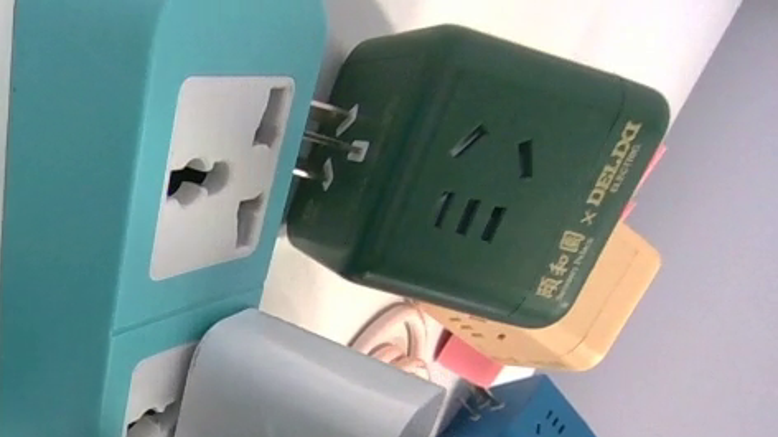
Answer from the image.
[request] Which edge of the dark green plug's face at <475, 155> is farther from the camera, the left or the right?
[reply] The right edge
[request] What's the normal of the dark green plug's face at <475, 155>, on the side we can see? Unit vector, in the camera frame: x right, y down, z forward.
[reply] x=0.41, y=0.13, z=-0.90
